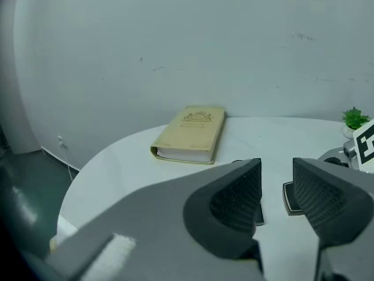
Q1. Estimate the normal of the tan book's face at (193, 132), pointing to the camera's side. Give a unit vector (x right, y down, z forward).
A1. (-0.24, -0.77, -0.59)

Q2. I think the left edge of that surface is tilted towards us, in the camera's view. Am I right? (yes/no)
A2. No.

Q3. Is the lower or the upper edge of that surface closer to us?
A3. Lower.

